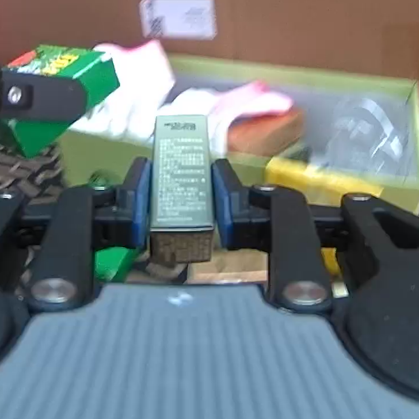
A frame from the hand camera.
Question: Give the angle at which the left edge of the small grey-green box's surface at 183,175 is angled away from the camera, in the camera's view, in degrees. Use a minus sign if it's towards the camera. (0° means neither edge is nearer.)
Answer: 5

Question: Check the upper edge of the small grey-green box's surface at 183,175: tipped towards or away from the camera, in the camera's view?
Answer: Away

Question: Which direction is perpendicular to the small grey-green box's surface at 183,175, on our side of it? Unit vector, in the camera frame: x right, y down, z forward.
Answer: x=-0.03, y=-0.53, z=-0.84

